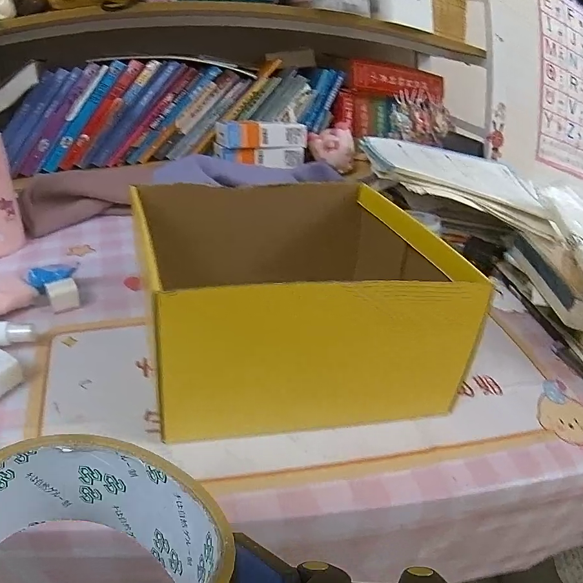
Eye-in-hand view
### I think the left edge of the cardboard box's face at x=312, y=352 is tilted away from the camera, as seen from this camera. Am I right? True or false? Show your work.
Normal (right, down, forward): x=0.32, y=0.49, z=-0.81
Result: False

